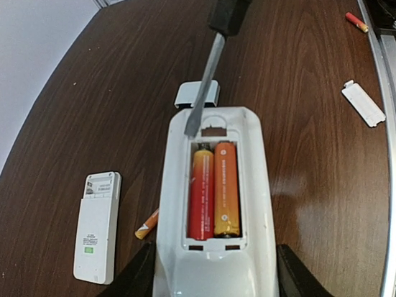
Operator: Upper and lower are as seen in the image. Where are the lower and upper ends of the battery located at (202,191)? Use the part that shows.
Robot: (199,240) and (204,143)
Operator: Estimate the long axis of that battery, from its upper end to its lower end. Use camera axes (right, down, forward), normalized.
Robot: (-0.06, 0.82, -0.57)
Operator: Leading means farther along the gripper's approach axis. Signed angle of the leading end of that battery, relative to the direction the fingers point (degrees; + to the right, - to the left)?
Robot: 1
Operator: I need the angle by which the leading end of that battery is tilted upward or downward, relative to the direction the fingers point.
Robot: 27° up
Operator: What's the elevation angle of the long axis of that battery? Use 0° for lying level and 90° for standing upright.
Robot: 8°
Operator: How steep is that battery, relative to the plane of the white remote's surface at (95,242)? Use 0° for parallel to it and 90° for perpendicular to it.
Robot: 8°
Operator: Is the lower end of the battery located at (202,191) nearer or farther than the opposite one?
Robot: Nearer
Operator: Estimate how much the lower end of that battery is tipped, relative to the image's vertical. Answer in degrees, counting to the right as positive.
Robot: -3
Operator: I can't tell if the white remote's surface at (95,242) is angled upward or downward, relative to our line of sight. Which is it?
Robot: Up
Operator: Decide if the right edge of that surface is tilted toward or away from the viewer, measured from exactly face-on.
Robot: Toward
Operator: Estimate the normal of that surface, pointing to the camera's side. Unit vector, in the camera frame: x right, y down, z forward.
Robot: (-0.35, -0.44, -0.83)
